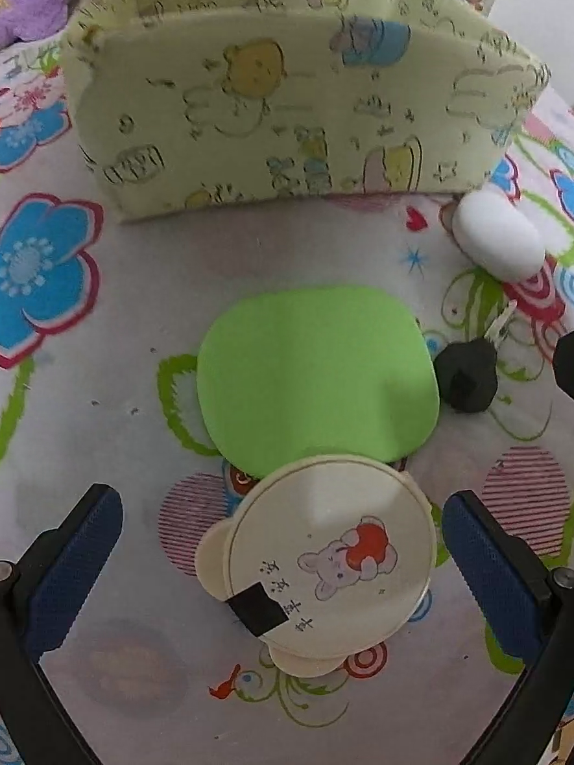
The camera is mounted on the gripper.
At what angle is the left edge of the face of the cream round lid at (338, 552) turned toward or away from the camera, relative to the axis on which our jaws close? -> 6 degrees toward.
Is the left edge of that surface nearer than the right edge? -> Yes.
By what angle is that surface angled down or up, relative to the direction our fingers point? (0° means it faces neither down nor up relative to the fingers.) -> 28 degrees up.
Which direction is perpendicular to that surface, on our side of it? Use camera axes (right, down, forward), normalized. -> [0.14, -0.21, -0.97]
